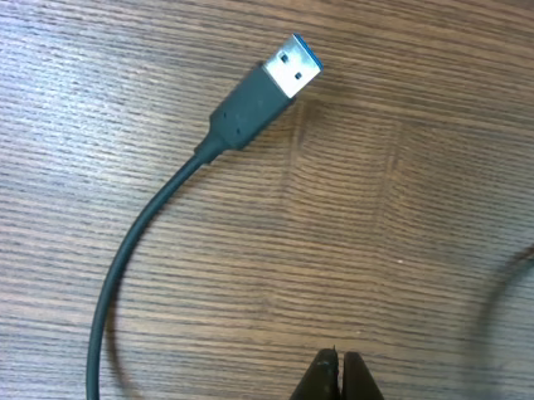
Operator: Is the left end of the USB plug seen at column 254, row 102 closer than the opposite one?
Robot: No
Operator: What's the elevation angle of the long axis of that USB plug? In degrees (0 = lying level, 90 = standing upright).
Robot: 25 deg
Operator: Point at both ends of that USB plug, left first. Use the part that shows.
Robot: column 200, row 155 and column 310, row 49
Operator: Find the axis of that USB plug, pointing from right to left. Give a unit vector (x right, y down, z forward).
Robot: (-0.67, 0.55, 0.51)
